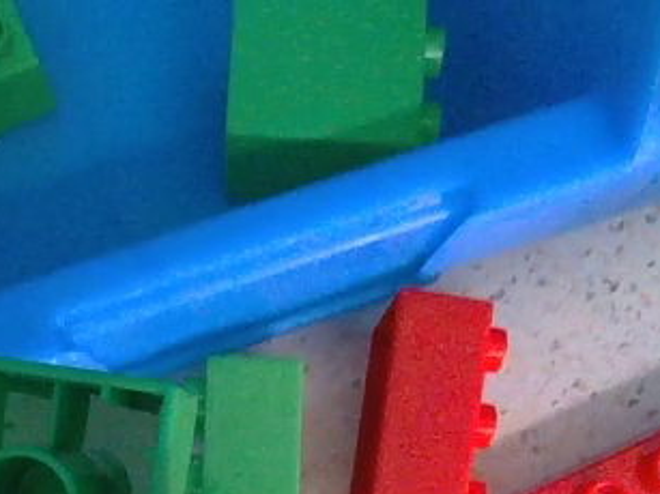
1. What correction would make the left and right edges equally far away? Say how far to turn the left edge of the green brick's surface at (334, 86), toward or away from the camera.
Turn it 7 degrees away from the camera
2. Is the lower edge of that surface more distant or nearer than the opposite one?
Nearer
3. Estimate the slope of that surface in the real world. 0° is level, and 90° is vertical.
2 degrees
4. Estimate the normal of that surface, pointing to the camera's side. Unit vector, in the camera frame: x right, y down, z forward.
(0.10, -0.36, -0.93)
